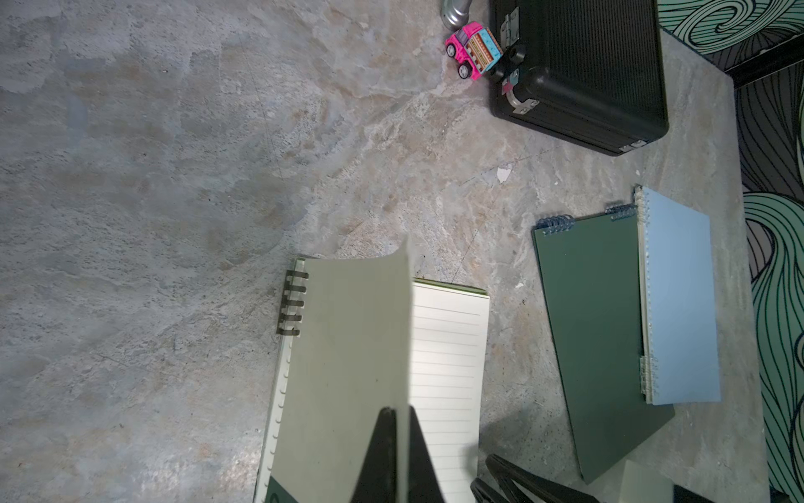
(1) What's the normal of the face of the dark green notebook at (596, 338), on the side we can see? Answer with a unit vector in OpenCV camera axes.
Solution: x=0.37, y=-0.11, z=-0.92
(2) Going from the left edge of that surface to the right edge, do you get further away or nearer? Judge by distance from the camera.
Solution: further away
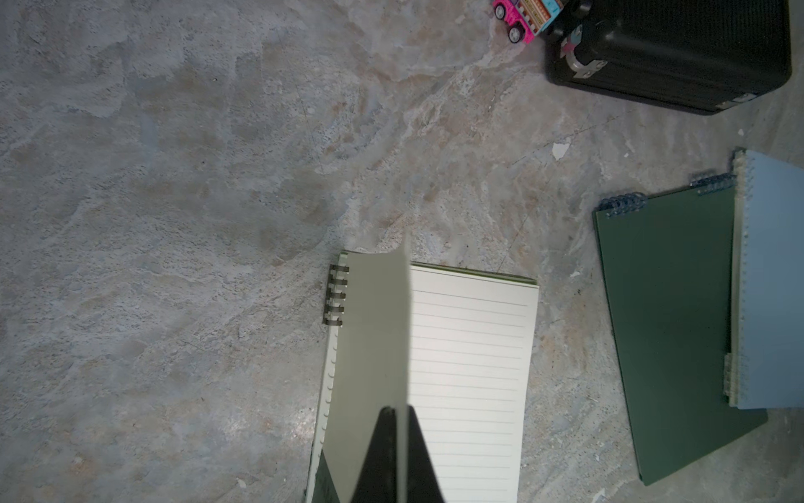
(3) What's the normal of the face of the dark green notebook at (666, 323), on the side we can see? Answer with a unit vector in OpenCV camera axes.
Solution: x=0.21, y=-0.02, z=-0.98
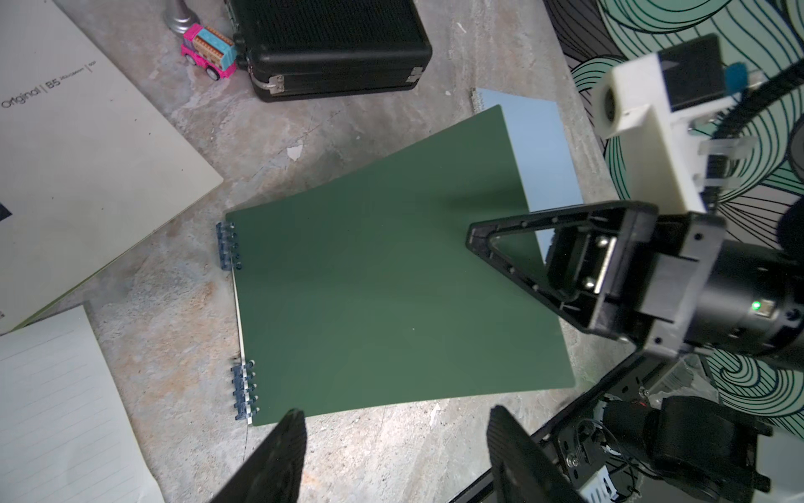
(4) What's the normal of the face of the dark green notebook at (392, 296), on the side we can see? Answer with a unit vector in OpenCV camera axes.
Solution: x=-0.36, y=-0.11, z=-0.93
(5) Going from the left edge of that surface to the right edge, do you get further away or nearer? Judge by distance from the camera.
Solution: nearer
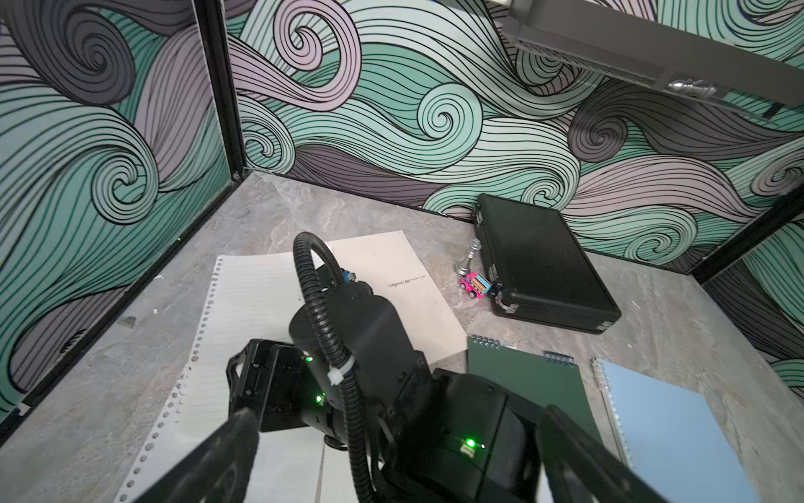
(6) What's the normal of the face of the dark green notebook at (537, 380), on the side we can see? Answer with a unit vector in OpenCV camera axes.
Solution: x=0.21, y=-0.72, z=-0.67
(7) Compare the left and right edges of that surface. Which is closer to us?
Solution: left
